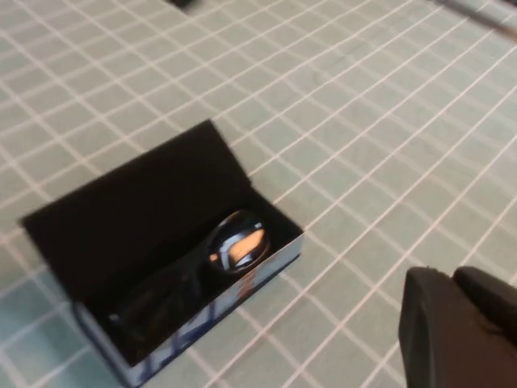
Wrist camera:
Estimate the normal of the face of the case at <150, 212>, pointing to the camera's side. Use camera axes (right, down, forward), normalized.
[0.19, -0.48, -0.86]
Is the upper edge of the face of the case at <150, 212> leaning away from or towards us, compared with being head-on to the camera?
Away
